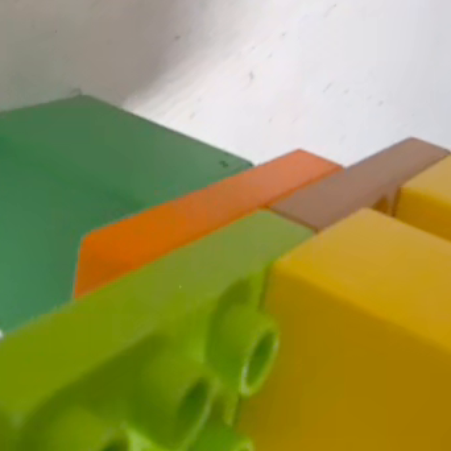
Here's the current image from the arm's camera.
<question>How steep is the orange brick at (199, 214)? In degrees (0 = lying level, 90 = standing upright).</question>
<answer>9 deg</answer>
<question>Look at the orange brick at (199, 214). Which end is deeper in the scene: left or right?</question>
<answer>right</answer>
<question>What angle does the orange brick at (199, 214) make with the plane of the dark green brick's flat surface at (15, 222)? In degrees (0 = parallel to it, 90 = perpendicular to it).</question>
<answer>71 deg</answer>
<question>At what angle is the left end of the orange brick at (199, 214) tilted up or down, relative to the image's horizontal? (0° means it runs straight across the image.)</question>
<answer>down by 23 deg</answer>
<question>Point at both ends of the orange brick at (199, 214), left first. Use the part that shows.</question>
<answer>(66, 271) and (334, 156)</answer>
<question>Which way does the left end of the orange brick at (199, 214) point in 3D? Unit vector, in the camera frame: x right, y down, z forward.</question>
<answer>[-0.65, 0.28, -0.70]</answer>
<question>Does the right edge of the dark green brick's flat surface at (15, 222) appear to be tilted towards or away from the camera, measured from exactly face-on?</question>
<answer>towards</answer>
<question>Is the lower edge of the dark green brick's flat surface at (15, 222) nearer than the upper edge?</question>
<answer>no</answer>
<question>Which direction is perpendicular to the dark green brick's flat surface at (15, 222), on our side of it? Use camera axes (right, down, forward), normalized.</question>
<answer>[-0.37, 0.29, -0.89]</answer>
